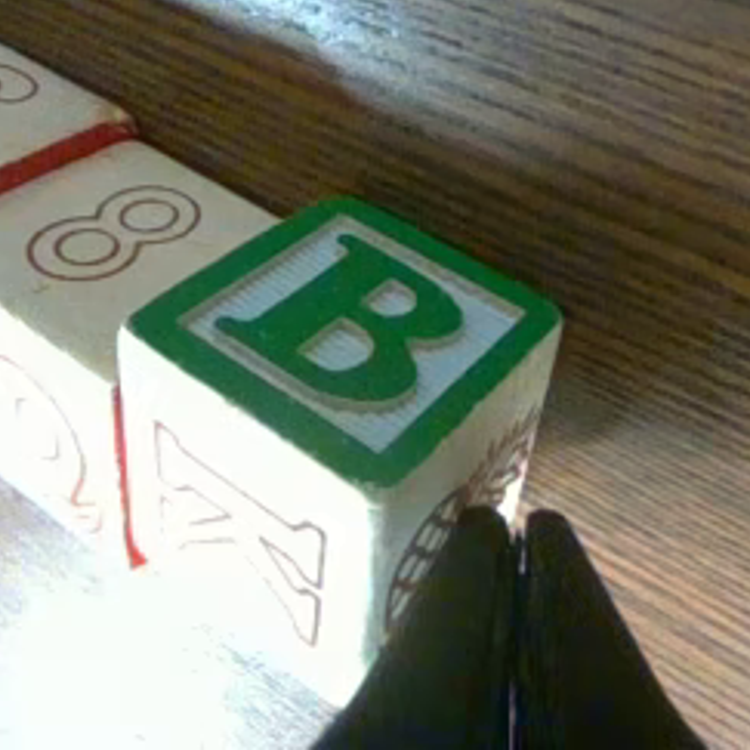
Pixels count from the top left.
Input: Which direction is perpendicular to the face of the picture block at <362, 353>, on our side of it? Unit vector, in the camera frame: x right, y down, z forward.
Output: (0.06, -0.69, -0.72)
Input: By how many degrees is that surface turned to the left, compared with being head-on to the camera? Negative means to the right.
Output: -4
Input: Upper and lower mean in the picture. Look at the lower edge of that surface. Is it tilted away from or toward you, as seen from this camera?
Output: toward me
